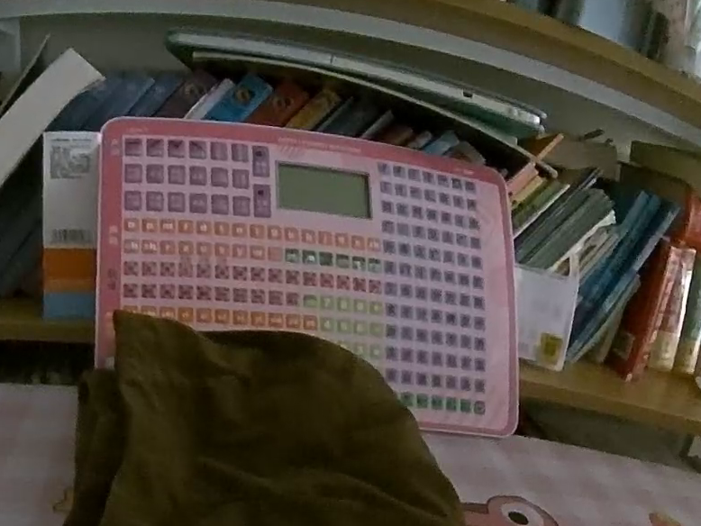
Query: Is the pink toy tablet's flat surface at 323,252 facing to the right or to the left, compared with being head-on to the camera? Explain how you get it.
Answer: Normal (right, down, forward): (0.33, -0.25, -0.91)
Result: right
